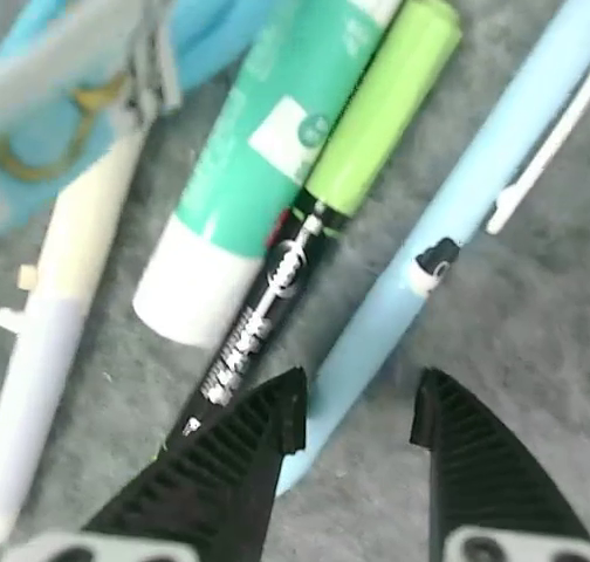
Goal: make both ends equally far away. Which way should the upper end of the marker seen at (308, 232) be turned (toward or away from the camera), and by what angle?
turn it 20° away from the camera
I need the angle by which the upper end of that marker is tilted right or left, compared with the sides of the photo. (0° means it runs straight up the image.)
30° right
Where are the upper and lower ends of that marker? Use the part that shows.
(444, 1) and (179, 452)
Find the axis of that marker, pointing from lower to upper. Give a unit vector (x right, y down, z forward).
(0.48, -0.80, -0.36)
